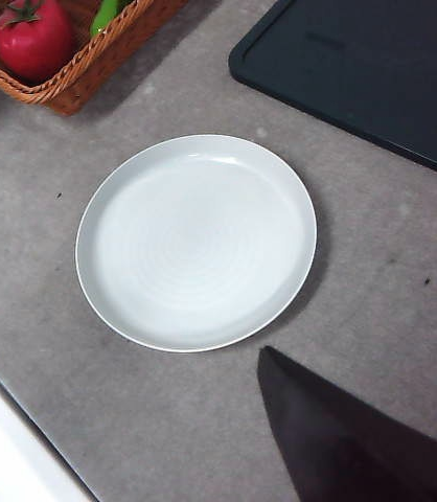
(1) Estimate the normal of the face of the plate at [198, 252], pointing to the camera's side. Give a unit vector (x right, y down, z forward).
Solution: x=-0.13, y=-0.40, z=-0.91
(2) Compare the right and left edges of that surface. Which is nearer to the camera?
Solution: the right edge
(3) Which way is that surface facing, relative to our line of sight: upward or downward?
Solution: upward
